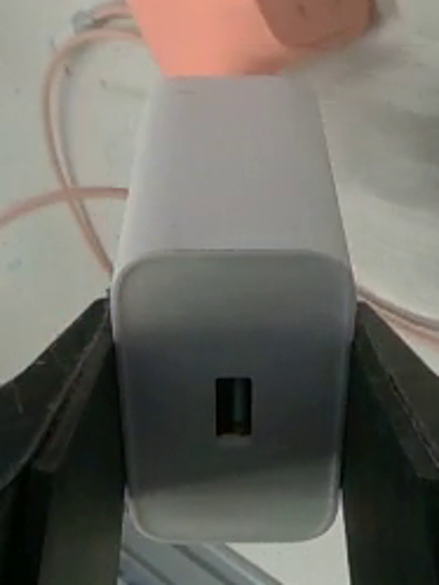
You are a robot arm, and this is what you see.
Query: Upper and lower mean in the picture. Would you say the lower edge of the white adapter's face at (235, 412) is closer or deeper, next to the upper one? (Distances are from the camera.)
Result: deeper
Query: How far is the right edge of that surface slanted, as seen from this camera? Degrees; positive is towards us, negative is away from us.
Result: 0
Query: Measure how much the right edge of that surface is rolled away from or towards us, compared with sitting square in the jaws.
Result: 0 degrees
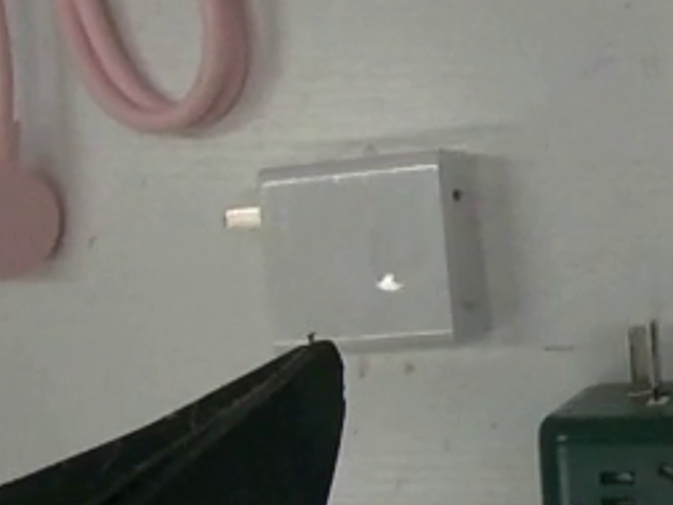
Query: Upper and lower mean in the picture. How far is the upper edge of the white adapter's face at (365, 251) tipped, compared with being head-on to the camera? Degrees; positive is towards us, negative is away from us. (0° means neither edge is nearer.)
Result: 2
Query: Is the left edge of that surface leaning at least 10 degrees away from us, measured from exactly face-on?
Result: yes
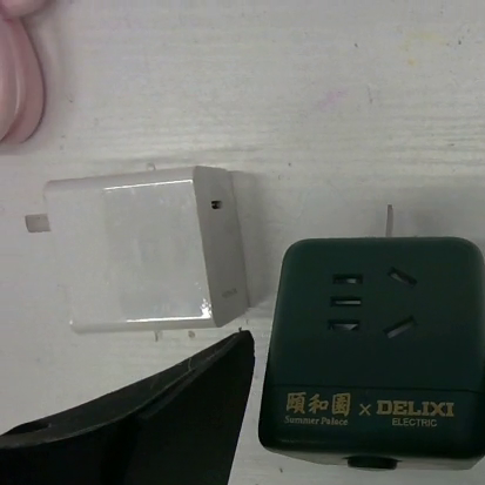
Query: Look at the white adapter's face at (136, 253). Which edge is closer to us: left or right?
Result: the right edge
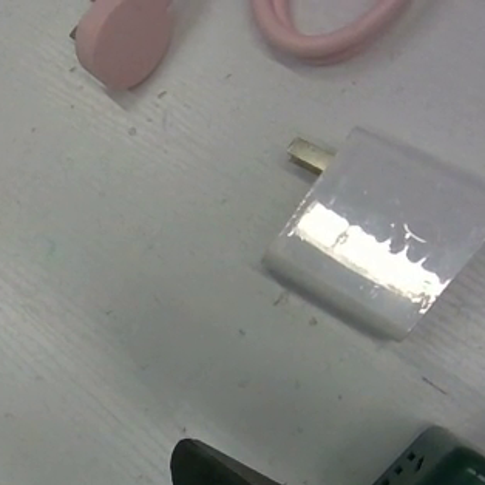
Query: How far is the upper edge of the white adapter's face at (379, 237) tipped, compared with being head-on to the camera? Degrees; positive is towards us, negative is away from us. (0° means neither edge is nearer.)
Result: -7
